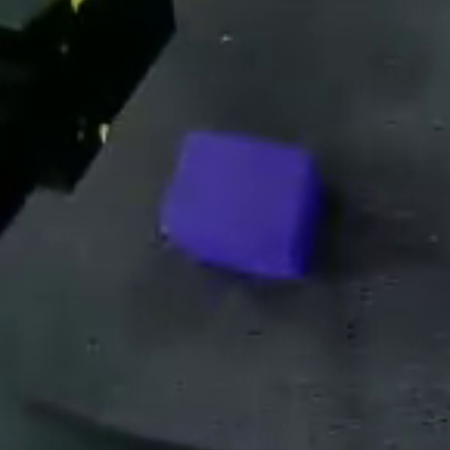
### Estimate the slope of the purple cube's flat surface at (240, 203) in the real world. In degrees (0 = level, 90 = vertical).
2°.

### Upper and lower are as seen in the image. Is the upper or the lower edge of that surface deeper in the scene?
Upper.

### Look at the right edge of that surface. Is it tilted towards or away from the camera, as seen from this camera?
Towards.

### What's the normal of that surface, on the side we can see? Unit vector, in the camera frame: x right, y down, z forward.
(-0.20, -0.23, -0.95)

